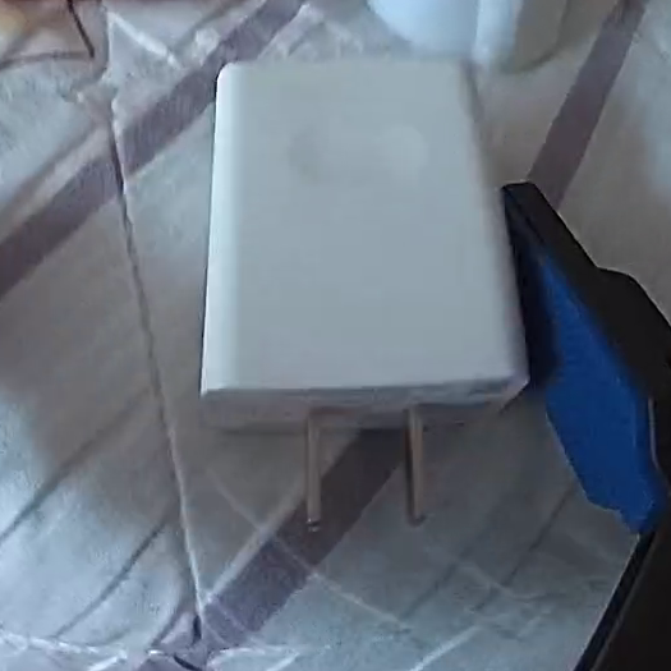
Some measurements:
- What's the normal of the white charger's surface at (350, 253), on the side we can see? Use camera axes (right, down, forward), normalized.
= (0.10, -0.33, -0.94)
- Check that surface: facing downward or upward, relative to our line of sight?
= Upward.
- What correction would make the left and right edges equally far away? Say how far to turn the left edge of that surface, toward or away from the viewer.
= Turn it 7 degrees away from the viewer.
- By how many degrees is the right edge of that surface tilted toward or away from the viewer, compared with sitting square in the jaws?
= 3 degrees toward the viewer.
